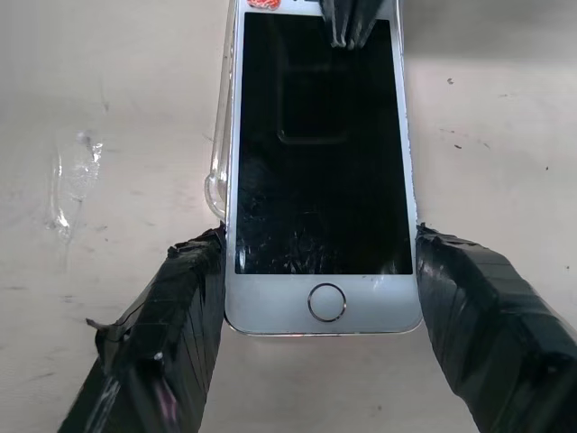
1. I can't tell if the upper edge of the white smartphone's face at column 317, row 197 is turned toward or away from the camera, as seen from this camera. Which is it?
Away.
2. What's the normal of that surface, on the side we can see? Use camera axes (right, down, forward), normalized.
(0.04, -0.20, -0.98)
